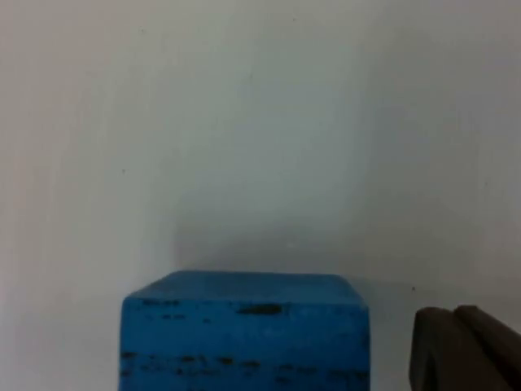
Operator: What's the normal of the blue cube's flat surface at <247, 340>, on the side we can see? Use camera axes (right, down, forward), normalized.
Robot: [-0.08, -0.10, -0.99]
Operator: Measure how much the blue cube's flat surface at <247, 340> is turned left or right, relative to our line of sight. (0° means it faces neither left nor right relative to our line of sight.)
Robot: 6 degrees left
